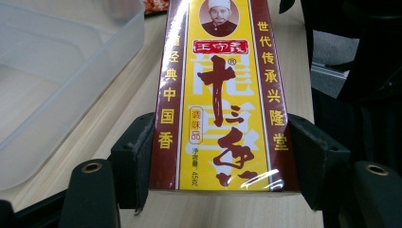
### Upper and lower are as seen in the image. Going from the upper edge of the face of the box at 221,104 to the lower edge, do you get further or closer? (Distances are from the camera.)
closer

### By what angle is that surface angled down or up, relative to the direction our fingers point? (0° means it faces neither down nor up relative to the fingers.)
40° up

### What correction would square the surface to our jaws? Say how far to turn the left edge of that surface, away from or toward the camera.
0°

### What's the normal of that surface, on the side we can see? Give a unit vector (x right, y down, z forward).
x=-0.01, y=-0.38, z=-0.93

